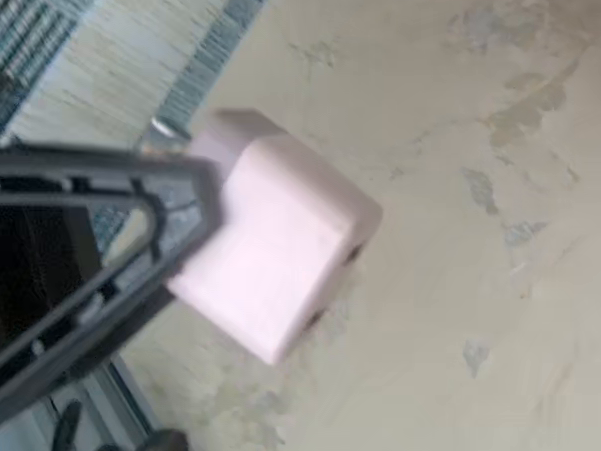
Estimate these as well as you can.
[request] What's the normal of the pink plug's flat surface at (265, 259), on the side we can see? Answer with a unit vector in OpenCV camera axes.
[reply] x=-0.35, y=0.16, z=-0.92
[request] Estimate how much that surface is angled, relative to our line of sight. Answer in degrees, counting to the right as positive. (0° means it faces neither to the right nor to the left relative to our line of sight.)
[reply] -24
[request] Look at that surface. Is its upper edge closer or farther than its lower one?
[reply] Closer.
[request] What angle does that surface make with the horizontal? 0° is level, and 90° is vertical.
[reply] 36°.
